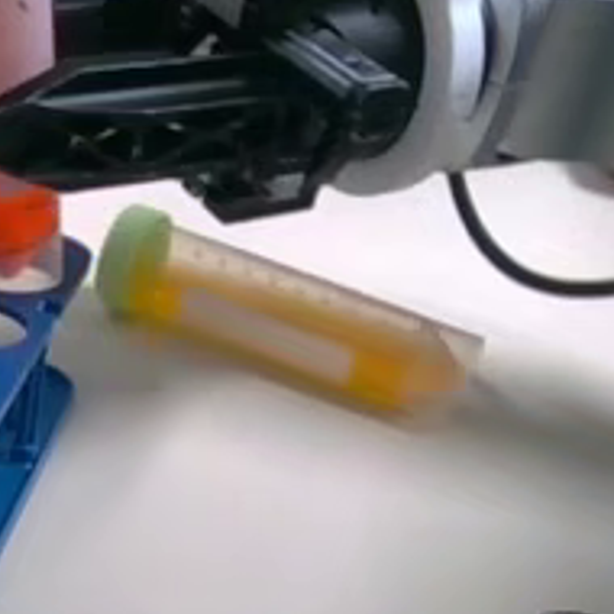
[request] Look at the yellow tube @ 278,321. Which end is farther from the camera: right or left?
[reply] Left
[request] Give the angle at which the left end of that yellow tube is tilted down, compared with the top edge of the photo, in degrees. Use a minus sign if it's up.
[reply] -21
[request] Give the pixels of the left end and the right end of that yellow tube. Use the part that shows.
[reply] 102,253 and 461,391
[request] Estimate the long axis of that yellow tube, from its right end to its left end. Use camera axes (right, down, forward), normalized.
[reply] x=-0.92, y=-0.36, z=0.17
